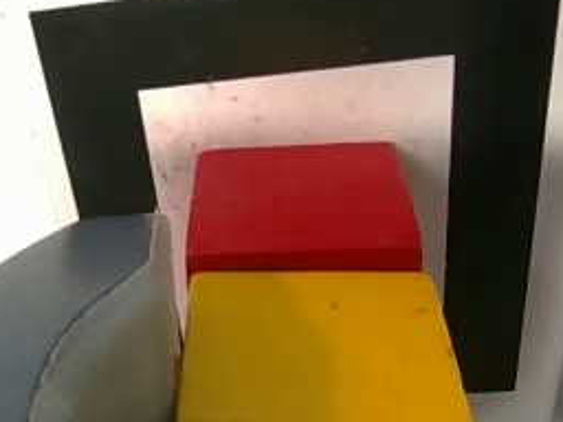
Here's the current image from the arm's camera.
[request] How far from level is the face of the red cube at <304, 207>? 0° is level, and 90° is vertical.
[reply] 90 degrees
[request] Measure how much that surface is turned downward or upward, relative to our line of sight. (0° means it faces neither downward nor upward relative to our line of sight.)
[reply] 59 degrees upward
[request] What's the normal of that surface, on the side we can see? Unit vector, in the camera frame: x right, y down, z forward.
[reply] (-0.02, -0.86, -0.51)
